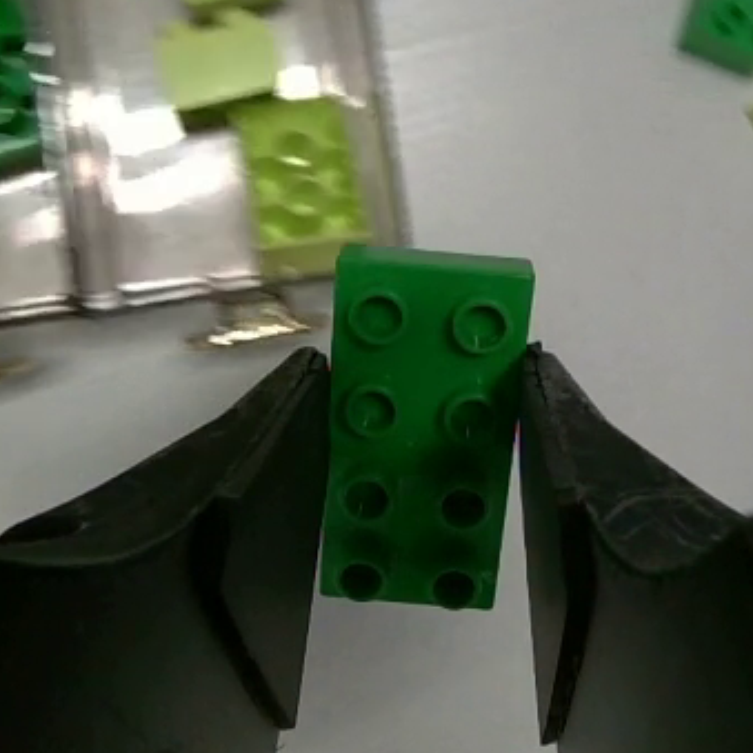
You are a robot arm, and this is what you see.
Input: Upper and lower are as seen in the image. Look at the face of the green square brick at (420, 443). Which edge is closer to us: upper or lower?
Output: Upper.
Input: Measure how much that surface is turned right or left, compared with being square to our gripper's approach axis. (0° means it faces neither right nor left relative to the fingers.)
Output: 4 degrees right.
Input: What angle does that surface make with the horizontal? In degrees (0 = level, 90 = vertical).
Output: 18 degrees.
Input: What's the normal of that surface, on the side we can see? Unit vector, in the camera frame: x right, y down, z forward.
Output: x=-0.03, y=0.37, z=-0.93
